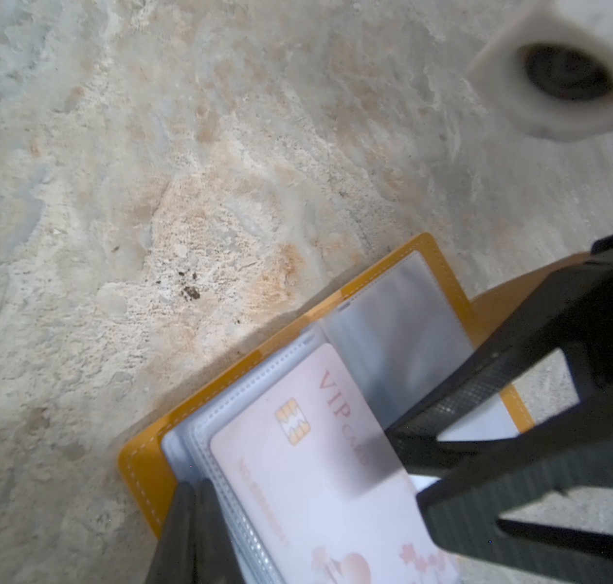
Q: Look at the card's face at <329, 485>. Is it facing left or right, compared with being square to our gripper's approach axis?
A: right
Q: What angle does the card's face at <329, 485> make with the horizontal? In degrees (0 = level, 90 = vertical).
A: 1 deg
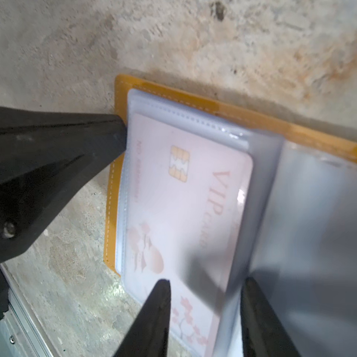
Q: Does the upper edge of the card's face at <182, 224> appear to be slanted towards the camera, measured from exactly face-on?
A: yes
